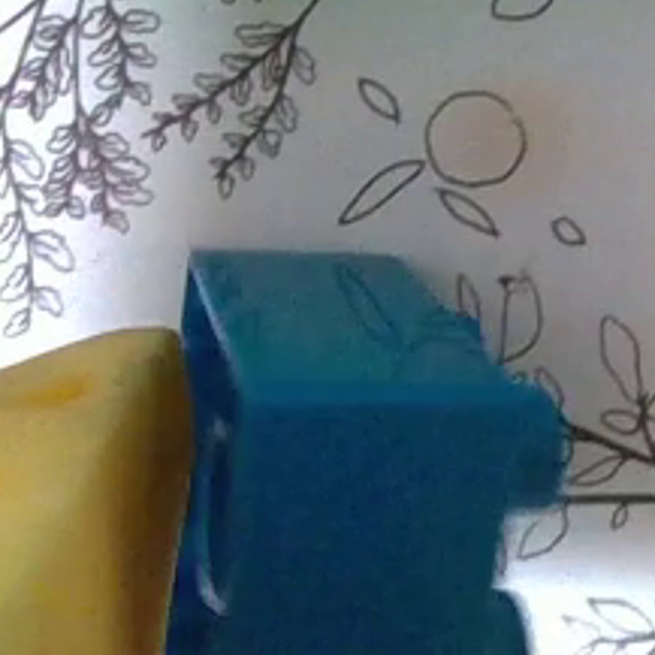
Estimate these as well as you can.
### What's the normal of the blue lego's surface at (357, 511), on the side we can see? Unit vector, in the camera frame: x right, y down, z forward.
(0.04, 0.46, -0.89)

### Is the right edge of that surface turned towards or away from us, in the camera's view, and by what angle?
4 degrees away from us

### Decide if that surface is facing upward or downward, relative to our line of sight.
downward

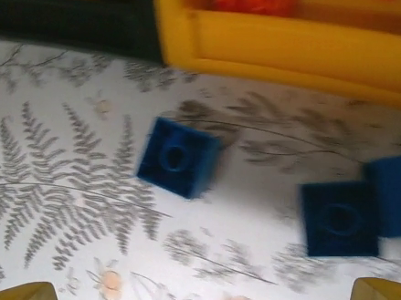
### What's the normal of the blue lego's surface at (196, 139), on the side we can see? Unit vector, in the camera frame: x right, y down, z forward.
(-0.33, -0.08, -0.94)

